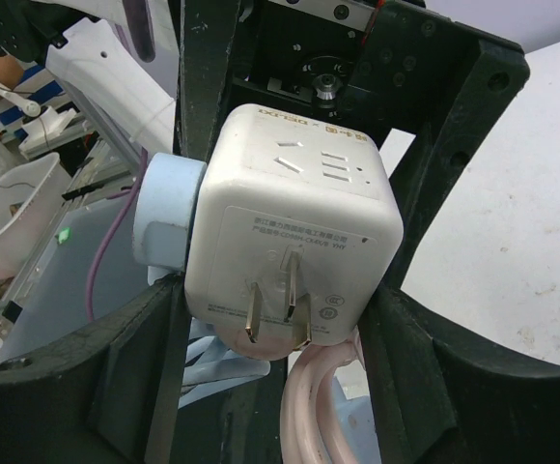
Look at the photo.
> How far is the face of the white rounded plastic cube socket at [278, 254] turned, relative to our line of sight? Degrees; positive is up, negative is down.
-38
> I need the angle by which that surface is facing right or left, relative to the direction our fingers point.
Left by 1°.
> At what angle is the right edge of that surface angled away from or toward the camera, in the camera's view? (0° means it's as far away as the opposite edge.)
Toward the camera by 2°.
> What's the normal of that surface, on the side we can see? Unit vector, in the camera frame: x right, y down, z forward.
(-0.02, 0.57, -0.82)
